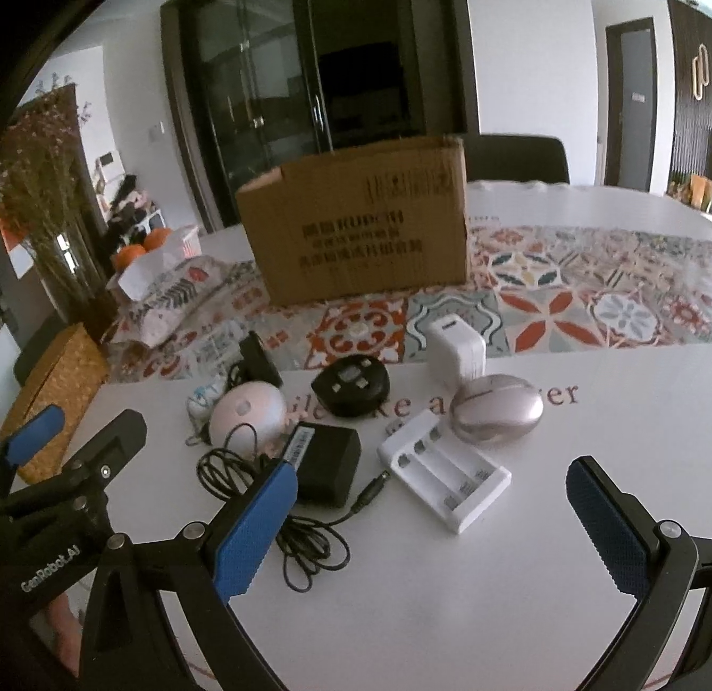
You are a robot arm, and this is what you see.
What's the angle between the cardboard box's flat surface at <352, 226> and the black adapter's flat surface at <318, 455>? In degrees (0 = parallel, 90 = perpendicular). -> 82 degrees.
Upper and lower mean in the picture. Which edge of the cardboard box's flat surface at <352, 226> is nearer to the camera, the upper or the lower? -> Upper.
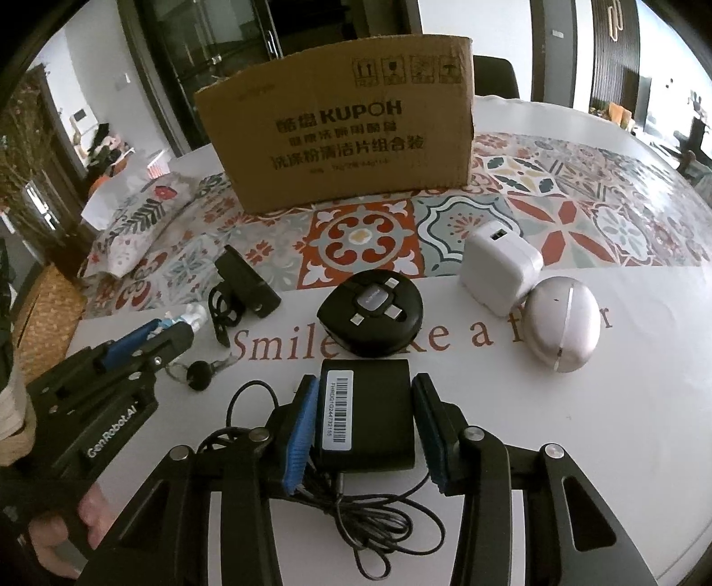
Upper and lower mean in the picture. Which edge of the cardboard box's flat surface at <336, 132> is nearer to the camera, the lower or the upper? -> Upper.
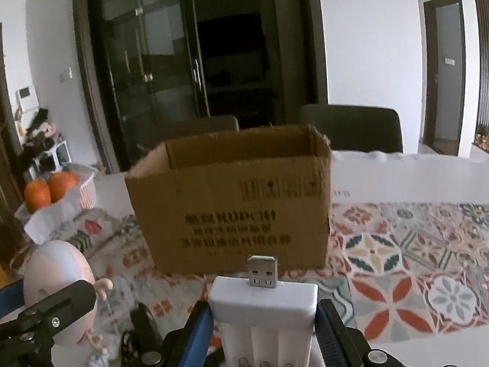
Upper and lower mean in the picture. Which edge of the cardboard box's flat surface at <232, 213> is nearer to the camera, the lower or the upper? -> Upper.
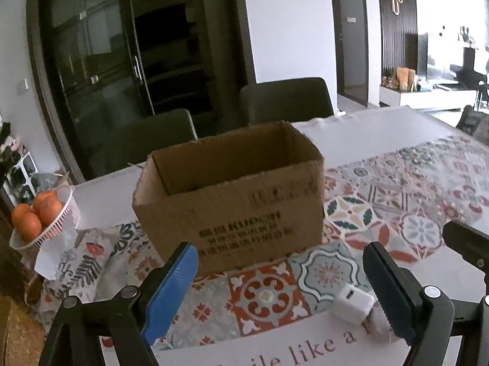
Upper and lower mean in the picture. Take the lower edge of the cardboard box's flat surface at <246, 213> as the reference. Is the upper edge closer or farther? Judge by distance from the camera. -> Closer.
